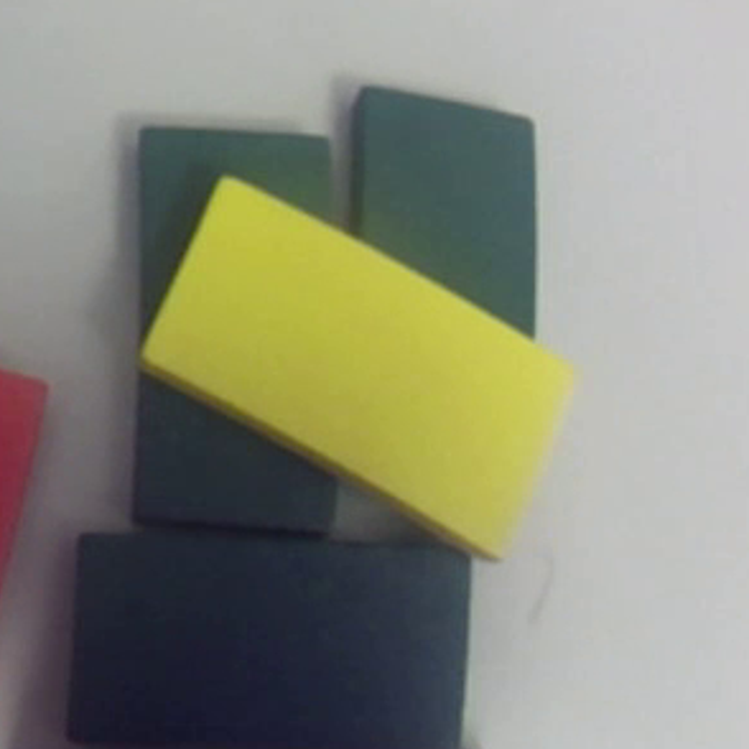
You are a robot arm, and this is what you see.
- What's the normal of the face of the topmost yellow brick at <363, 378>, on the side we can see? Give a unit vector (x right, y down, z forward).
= x=0.20, y=-0.20, z=-0.96
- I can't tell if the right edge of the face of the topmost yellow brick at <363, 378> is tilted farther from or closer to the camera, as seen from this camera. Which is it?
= farther from the camera
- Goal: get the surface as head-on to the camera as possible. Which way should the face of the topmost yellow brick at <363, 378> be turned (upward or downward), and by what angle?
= turn it 12 degrees downward
